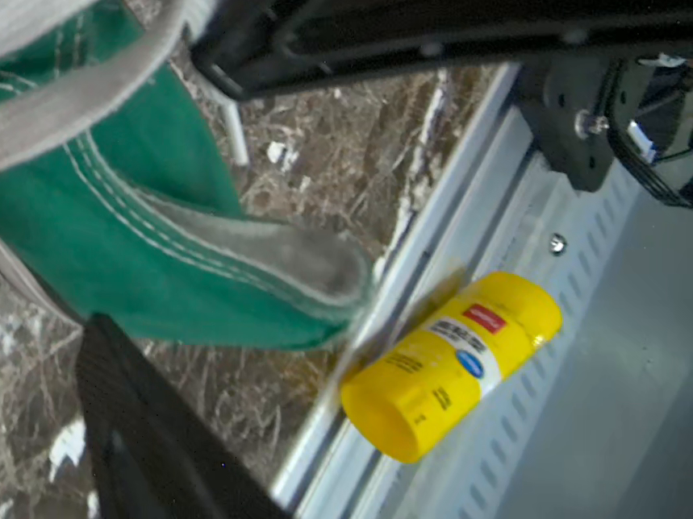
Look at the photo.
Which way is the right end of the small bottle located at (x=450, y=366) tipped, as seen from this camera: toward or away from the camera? away from the camera
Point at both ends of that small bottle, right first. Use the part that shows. (x=539, y=287) and (x=367, y=439)
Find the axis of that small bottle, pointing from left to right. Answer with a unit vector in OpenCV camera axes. x=0.55, y=-0.48, z=0.69
